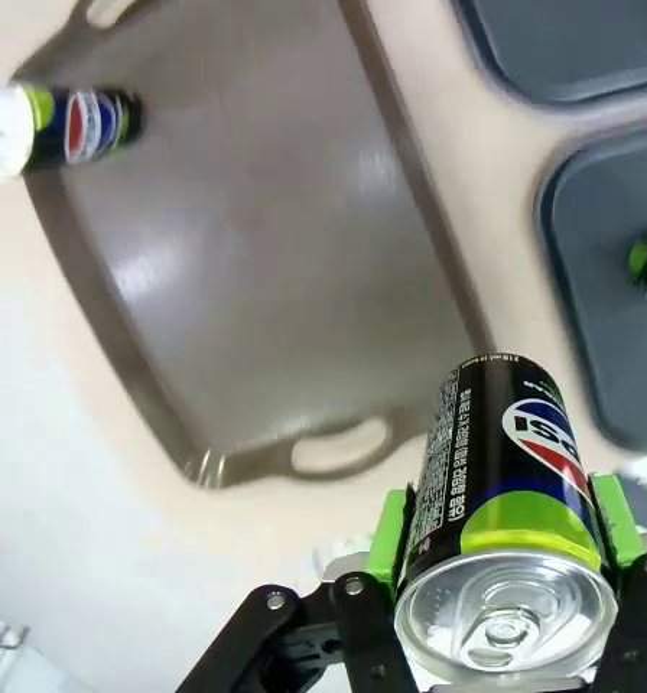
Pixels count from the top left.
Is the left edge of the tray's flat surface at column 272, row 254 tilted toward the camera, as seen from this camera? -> No.
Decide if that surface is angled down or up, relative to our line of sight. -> Down.
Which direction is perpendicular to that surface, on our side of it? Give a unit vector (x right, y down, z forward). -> [-0.22, 0.43, -0.88]
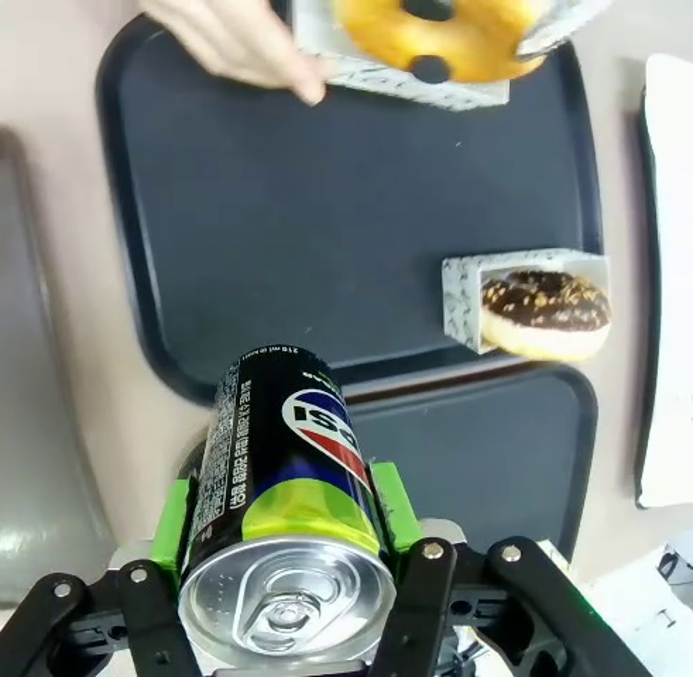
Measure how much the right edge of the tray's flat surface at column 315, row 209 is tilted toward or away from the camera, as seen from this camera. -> 10° away.
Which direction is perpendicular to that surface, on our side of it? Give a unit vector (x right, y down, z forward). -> [0.23, 0.25, -0.94]
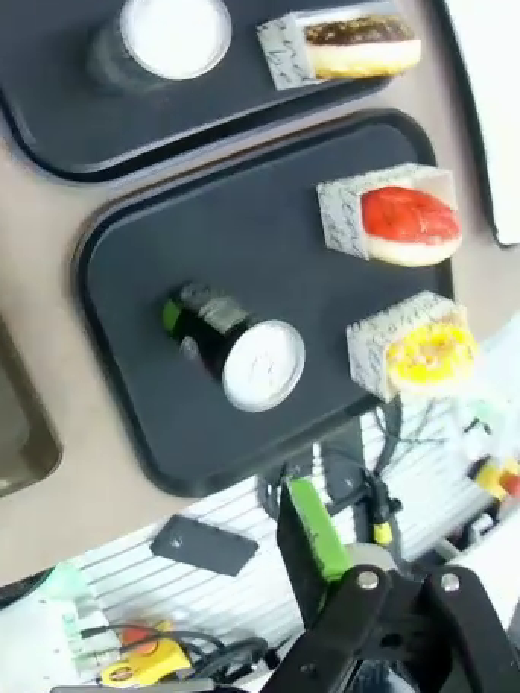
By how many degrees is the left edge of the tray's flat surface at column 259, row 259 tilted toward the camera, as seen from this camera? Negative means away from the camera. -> 30
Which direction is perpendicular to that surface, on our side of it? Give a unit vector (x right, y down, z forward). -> [0.48, 0.34, -0.81]
